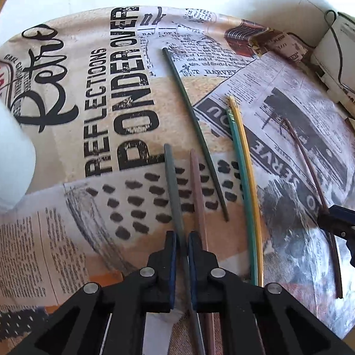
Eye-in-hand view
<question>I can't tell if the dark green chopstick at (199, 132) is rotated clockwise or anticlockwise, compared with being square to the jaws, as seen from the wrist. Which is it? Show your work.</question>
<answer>Ends: upper (163, 48); lower (228, 221)
Axis, lower to upper (right, down, forward): [-0.25, -0.91, 0.33]
Fingers: [0.01, -0.19, 0.98]
Result: Anticlockwise.</answer>
